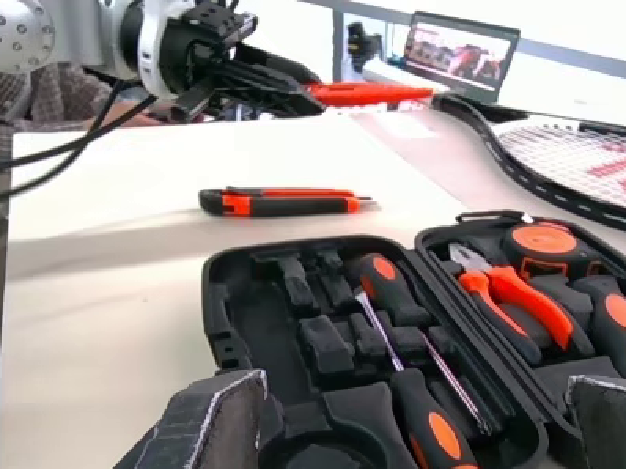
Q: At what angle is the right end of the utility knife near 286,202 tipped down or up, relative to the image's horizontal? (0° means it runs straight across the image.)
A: Up by 1 deg
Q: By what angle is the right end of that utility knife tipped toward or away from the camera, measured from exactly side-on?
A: Away from the camera by 10 deg
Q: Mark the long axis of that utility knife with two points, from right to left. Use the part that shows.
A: 370,201 and 199,204
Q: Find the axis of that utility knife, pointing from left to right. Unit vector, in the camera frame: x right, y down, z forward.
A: [0.98, -0.04, 0.21]
